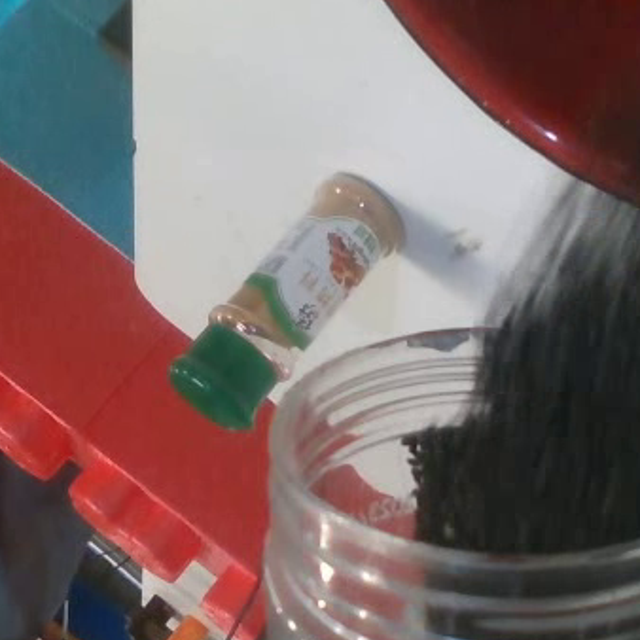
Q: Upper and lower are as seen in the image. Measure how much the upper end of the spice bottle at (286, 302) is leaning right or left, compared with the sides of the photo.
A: 40° right
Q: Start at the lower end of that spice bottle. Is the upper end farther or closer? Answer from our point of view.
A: farther
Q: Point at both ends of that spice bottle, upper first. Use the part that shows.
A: (378, 191) and (197, 408)
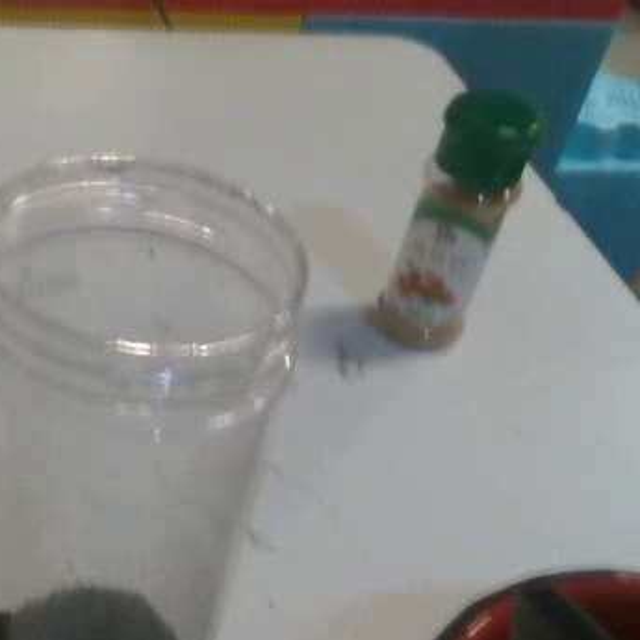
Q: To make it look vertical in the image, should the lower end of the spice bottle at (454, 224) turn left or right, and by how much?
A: turn it 20° right
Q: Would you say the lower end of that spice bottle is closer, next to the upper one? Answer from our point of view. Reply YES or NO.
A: NO
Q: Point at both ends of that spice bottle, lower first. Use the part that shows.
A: (409, 345) and (502, 94)
